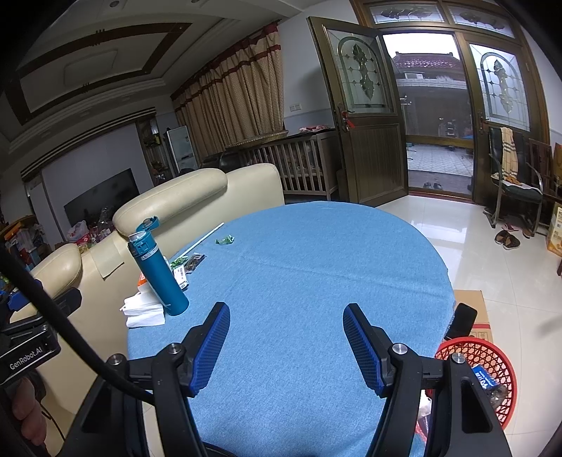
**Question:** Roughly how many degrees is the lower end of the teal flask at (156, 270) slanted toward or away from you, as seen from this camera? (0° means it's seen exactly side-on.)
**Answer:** away by 23°

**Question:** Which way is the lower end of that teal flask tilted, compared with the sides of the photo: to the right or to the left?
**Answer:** right

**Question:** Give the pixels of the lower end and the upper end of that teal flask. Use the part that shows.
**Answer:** (182, 313) and (133, 224)

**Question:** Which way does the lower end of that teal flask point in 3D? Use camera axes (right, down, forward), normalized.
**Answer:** (0.21, 0.89, 0.41)

